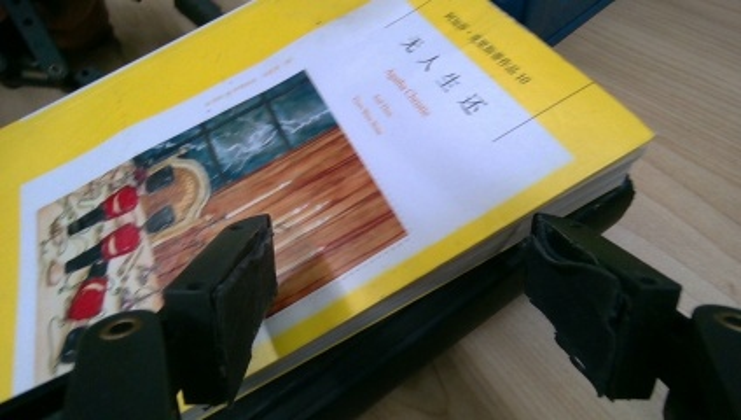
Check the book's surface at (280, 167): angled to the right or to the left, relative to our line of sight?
Left
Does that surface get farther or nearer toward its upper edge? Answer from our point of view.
Farther
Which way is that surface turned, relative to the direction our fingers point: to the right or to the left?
Left
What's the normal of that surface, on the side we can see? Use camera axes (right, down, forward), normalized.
(-0.19, -0.42, -0.89)
